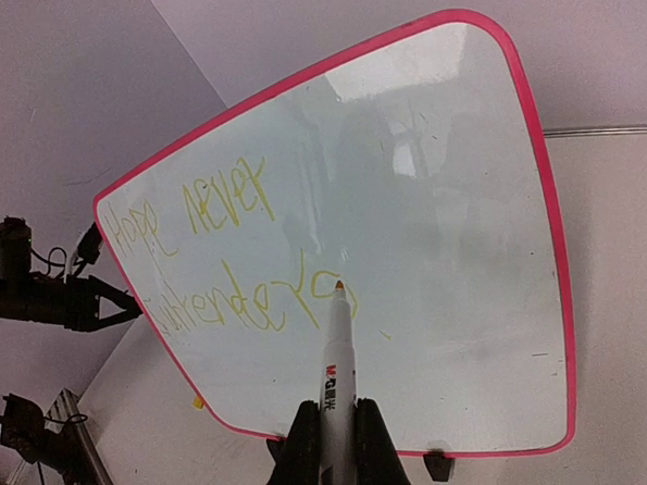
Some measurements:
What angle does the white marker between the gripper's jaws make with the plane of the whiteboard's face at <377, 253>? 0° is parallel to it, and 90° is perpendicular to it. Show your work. Ends: upper <341, 281>; lower <336, 484>
Axis, lower to upper (right, down, forward): x=0.06, y=-0.48, z=0.88
Other normal: x=-0.41, y=0.47, z=-0.78
Result: 69°
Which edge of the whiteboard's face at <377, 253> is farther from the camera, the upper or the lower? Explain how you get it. Normal (right, down, forward): x=-0.41, y=0.47, z=-0.78
Result: Lower
